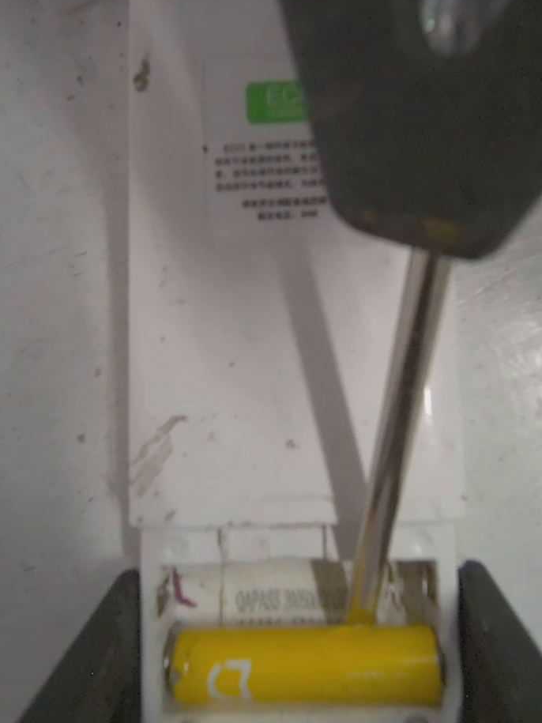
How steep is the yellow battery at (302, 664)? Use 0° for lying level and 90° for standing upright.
1 deg
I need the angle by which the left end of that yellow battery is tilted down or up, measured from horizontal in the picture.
0 deg
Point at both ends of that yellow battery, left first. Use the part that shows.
(164, 665) and (441, 663)
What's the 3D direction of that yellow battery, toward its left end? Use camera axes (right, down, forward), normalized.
[-1.00, 0.01, 0.02]
